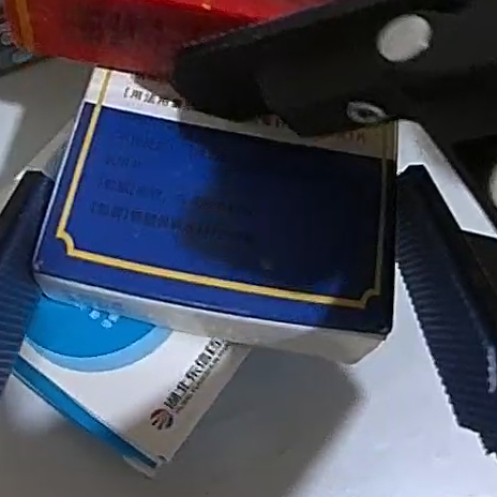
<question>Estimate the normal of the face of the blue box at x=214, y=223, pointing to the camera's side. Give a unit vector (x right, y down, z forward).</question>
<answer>x=0.10, y=-0.29, z=-0.95</answer>
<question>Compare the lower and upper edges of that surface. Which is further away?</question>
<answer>The upper edge</answer>
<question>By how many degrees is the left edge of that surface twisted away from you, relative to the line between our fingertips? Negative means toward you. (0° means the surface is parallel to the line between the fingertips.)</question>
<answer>-3</answer>
